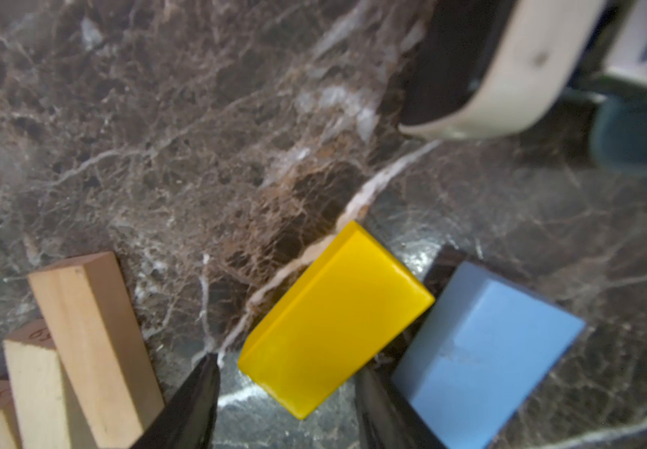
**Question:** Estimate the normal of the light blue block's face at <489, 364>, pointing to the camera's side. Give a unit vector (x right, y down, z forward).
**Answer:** (0.01, 0.23, -0.97)

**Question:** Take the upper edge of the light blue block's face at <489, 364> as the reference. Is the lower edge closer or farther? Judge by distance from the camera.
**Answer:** farther

